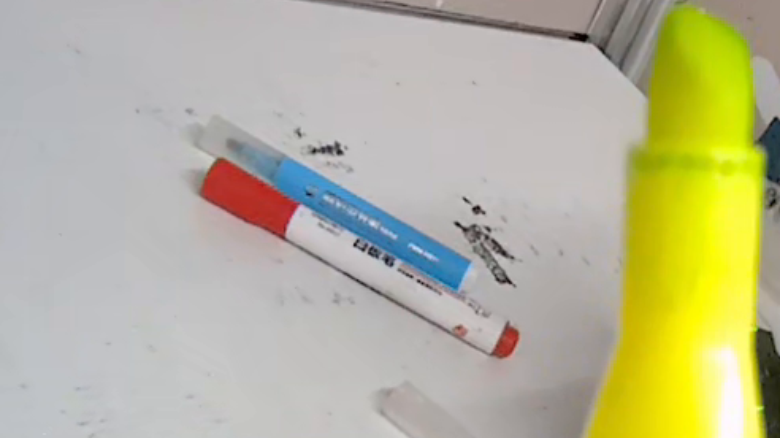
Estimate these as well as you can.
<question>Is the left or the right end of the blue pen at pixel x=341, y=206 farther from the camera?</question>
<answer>The left end</answer>
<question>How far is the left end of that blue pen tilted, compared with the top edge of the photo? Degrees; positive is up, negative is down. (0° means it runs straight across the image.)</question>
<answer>30</answer>
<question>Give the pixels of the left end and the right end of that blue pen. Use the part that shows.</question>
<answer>x=203, y=125 and x=468, y=280</answer>
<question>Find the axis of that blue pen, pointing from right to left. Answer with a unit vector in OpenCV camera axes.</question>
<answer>(-0.87, -0.46, 0.19)</answer>
